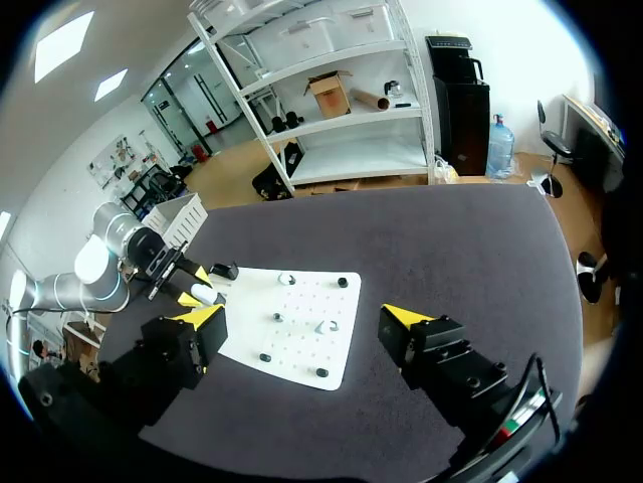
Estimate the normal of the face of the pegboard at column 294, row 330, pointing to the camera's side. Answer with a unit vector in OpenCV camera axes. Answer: [-0.31, -0.60, -0.73]
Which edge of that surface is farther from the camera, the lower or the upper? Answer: upper
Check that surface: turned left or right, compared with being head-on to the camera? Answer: left
